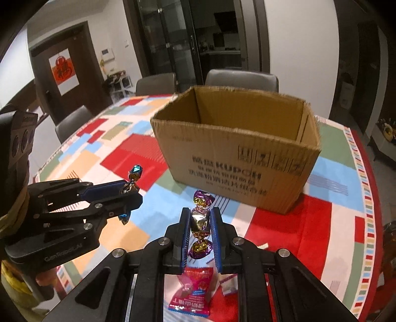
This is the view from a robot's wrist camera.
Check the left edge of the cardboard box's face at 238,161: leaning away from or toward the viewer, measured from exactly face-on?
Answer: Away
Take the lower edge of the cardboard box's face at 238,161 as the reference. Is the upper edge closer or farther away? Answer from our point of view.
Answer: Closer
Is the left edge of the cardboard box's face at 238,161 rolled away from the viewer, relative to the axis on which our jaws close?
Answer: Yes
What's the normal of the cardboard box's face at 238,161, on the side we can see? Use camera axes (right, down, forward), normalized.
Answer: x=-0.45, y=0.68, z=-0.57
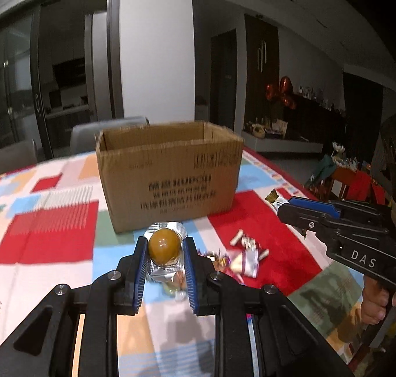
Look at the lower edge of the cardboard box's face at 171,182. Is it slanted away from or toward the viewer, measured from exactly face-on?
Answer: Away
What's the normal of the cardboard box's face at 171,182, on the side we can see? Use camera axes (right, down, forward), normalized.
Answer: x=0.40, y=0.53, z=-0.75
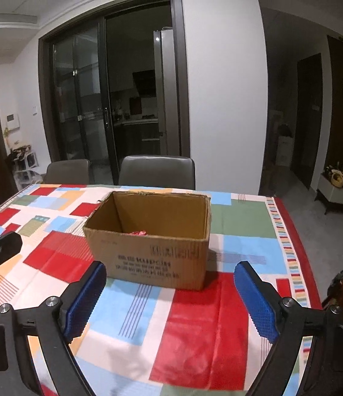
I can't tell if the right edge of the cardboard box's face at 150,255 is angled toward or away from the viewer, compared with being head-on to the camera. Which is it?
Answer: Toward
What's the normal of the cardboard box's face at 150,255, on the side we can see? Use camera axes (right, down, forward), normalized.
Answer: x=-0.18, y=0.51, z=-0.84
